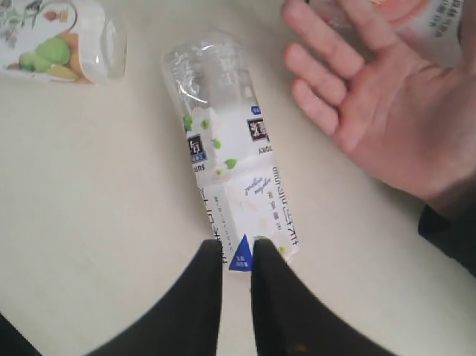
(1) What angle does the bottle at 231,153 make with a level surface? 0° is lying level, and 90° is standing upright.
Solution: 1°
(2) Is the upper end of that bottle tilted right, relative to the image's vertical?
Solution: No
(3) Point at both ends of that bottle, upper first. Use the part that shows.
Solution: 196,36 and 266,266
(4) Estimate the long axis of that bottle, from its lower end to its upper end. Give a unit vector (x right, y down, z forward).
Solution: [-0.29, -0.96, 0.00]
